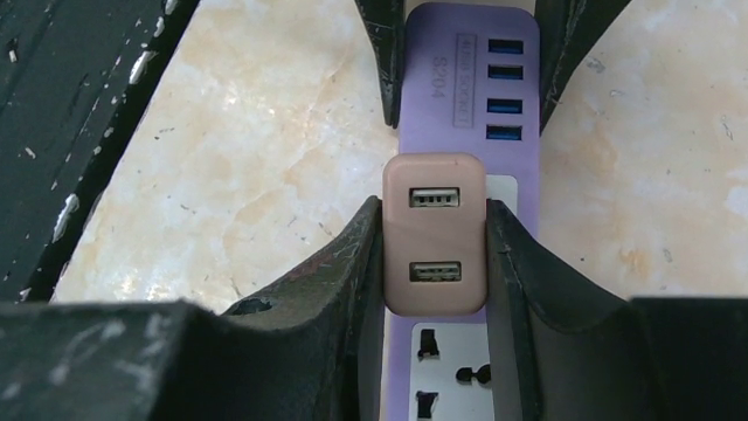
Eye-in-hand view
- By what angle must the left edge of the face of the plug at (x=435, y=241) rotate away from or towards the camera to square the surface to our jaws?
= turn it away from the camera by 2°
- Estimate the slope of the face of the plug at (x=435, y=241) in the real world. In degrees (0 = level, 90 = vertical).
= 2°
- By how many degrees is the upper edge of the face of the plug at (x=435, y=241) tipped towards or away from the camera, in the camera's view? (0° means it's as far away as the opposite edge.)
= towards the camera by 4°
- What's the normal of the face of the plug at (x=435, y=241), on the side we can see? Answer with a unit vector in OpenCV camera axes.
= (-0.11, 0.02, -0.99)
